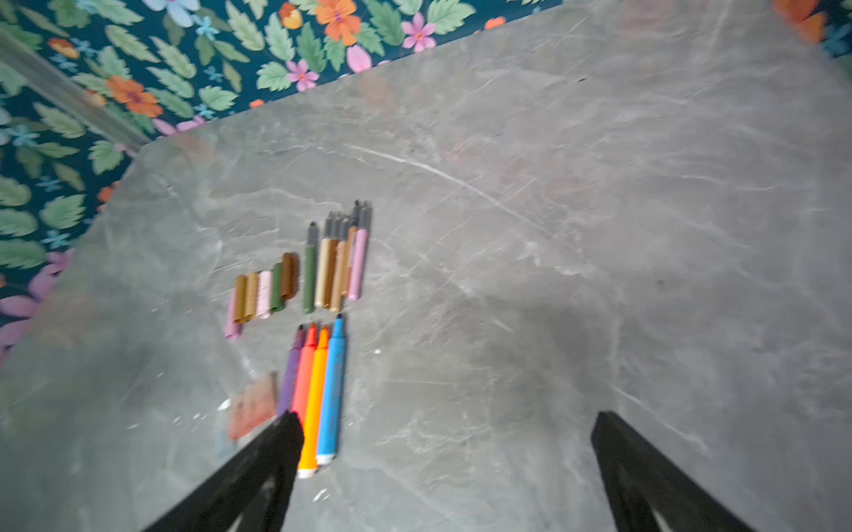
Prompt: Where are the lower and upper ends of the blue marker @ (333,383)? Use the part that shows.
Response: (325,464) and (340,314)

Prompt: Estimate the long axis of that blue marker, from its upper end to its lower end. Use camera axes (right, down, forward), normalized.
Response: x=0.03, y=0.88, z=-0.47

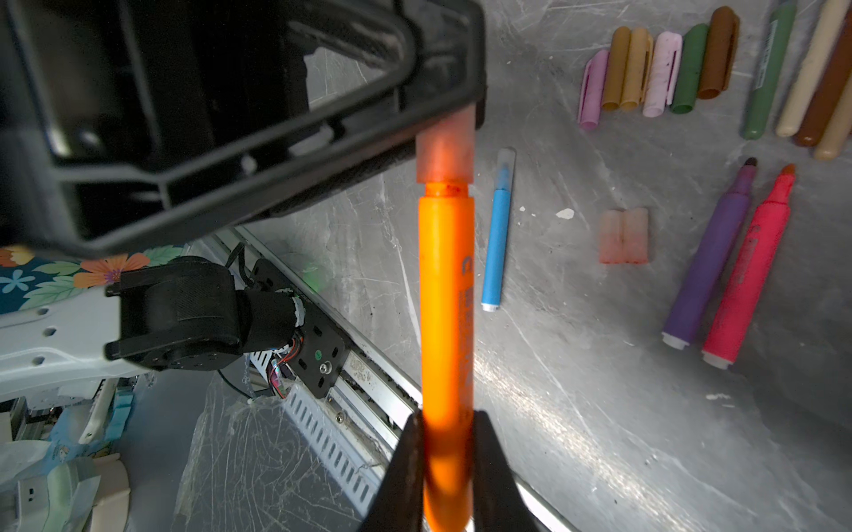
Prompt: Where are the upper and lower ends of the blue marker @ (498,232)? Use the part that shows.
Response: (508,148) and (489,312)

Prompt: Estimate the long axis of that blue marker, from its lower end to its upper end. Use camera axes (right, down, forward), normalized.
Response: x=0.14, y=-0.99, z=0.08

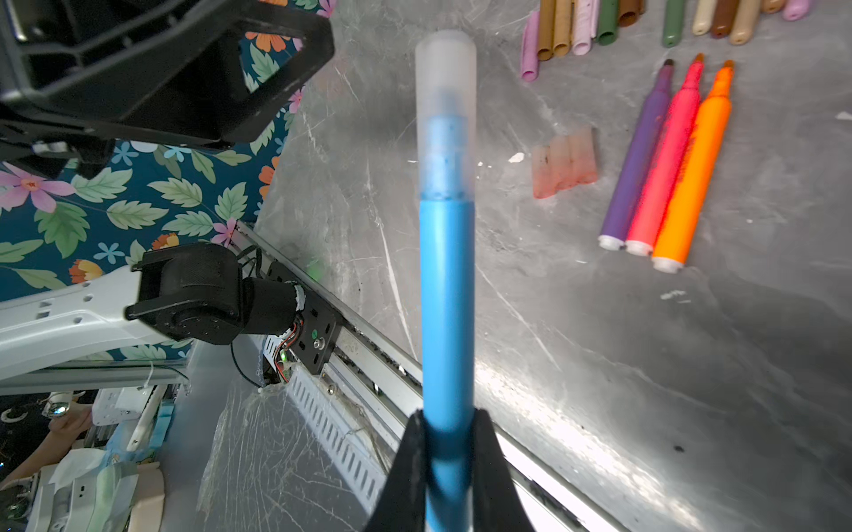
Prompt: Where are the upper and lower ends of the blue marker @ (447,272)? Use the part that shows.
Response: (446,30) and (449,531)

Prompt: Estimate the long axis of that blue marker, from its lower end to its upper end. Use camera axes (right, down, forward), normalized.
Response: x=-0.02, y=-0.99, z=-0.16

